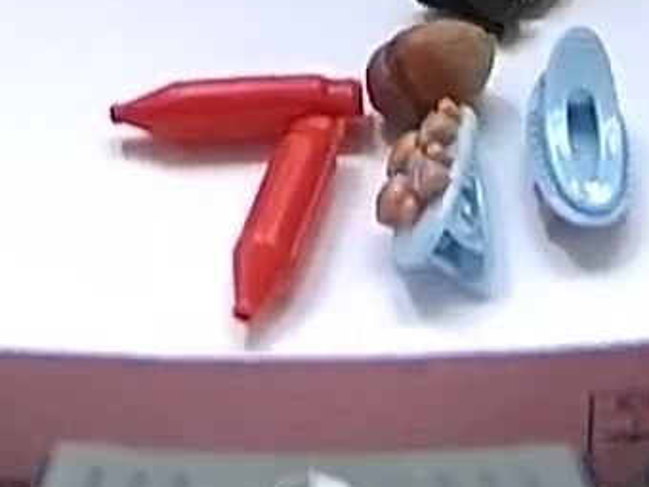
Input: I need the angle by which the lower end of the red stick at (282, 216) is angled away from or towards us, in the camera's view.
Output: Towards by 38°
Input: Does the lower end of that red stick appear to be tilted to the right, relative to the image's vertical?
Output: Nope
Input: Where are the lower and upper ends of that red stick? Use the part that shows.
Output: (245, 322) and (320, 109)
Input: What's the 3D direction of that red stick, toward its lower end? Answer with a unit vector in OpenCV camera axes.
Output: x=-0.24, y=0.76, z=-0.60
